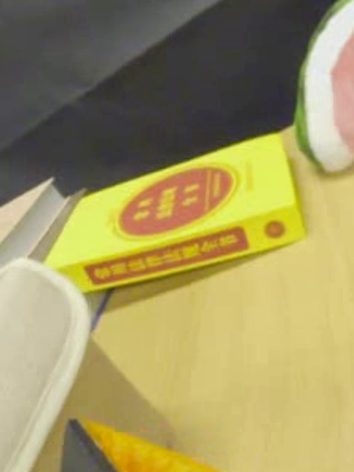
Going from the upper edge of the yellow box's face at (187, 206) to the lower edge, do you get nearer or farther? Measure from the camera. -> nearer
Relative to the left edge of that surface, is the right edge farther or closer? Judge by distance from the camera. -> closer
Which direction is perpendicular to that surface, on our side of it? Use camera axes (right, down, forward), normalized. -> [-0.38, -0.76, -0.53]
